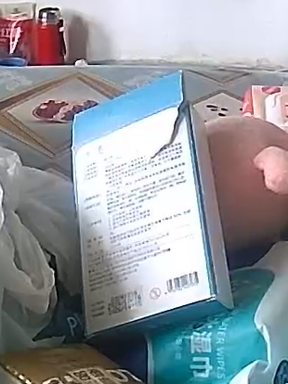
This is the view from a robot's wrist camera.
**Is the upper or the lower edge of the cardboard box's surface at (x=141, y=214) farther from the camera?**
upper

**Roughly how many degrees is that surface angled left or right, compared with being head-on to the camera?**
32° left

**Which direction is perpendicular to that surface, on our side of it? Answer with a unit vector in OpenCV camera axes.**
[-0.48, -0.41, -0.78]

